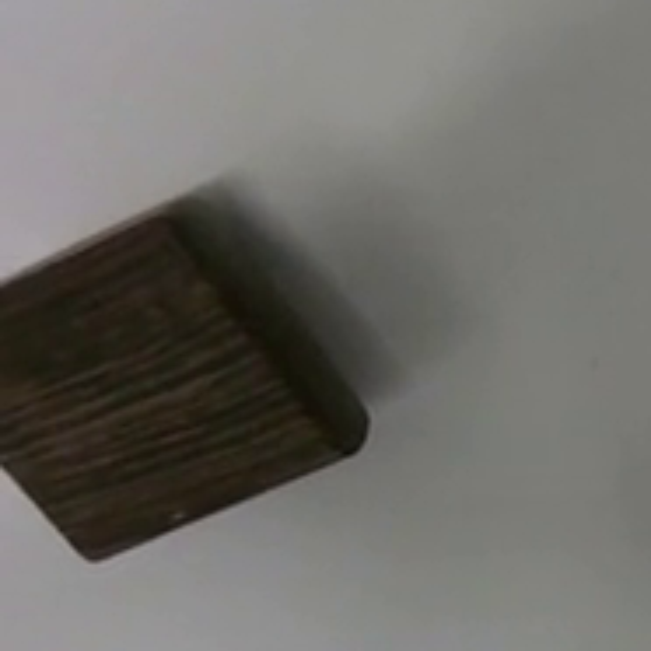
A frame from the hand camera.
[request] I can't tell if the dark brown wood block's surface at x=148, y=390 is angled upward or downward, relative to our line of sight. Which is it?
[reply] down
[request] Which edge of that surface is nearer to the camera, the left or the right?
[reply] right
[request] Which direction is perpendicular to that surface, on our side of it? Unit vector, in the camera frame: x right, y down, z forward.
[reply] x=-0.44, y=0.40, z=-0.80
